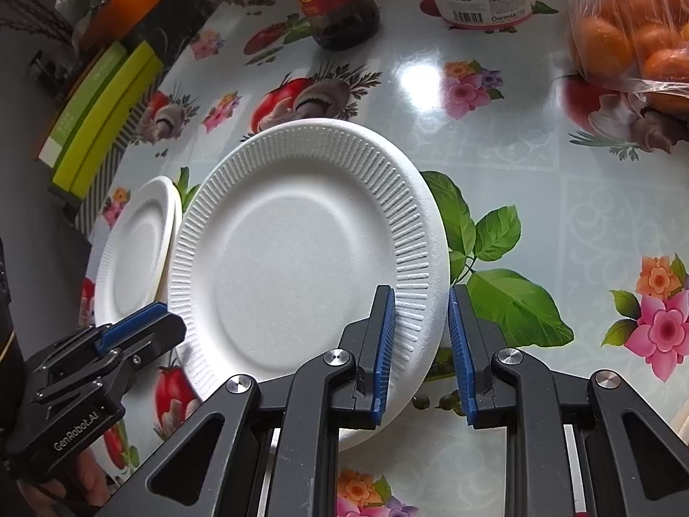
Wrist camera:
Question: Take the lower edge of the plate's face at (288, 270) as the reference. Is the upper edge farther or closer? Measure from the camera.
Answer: Farther

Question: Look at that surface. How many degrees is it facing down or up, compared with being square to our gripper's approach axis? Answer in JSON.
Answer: {"direction": "up", "degrees": 34}

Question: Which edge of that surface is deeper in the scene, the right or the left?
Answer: The left edge

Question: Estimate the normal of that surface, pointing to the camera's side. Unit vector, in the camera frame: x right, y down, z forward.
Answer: [-0.43, -0.19, -0.88]

